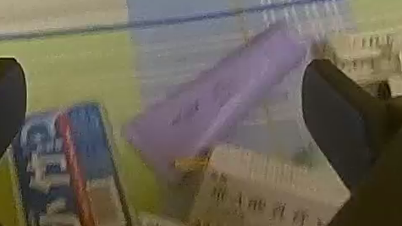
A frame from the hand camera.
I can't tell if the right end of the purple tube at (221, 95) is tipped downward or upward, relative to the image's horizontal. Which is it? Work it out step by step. Ends: right (299, 32); left (141, 155)
Result: Up.
